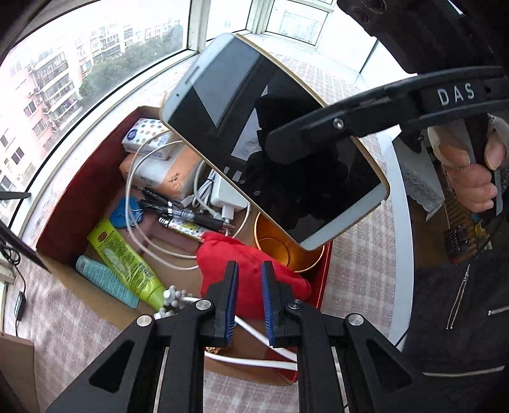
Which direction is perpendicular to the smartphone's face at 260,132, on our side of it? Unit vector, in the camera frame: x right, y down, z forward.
x=-0.19, y=0.44, z=-0.88
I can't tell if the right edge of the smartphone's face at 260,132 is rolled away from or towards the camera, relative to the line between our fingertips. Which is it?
Towards the camera.
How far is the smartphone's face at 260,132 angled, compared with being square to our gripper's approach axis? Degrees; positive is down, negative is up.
14
